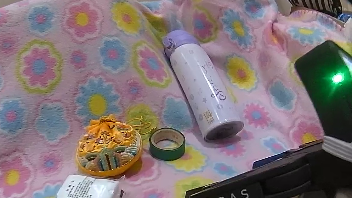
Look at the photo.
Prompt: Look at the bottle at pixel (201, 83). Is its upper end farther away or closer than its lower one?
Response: farther away

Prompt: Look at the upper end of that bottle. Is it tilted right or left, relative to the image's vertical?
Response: left

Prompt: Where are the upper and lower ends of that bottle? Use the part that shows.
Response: (172, 31) and (226, 138)

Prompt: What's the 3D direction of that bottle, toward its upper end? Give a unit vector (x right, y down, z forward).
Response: [-0.31, -0.80, 0.51]

